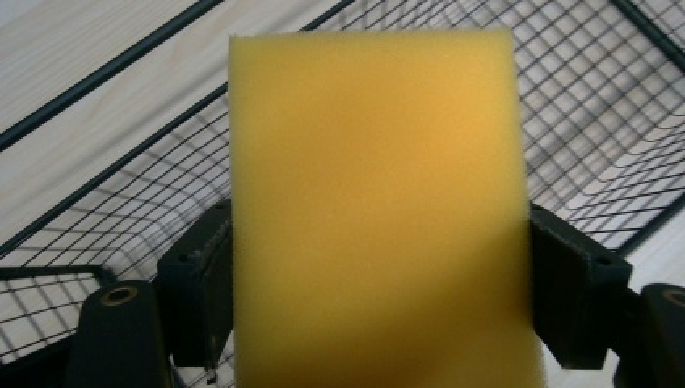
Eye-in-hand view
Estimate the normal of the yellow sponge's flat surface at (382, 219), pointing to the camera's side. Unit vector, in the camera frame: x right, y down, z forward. (0.03, -0.04, -1.00)
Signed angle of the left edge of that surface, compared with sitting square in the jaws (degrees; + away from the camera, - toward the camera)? -1
